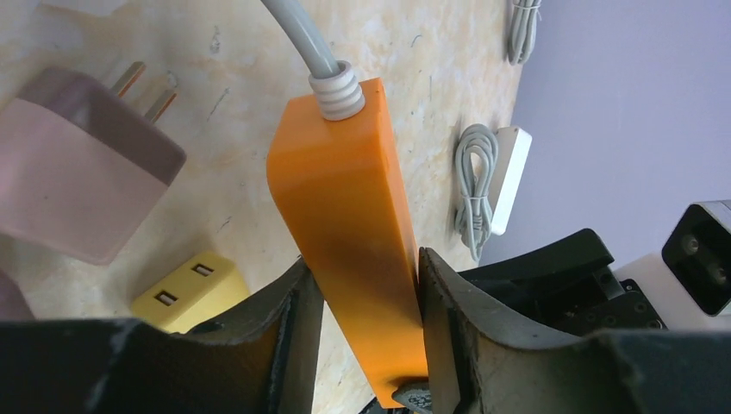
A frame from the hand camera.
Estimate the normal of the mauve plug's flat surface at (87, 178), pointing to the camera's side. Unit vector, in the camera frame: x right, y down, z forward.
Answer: (0.81, 0.28, -0.51)
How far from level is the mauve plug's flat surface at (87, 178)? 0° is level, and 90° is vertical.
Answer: 3 deg
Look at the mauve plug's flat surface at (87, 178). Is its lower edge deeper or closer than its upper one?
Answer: deeper
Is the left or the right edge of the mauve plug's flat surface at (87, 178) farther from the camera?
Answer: right
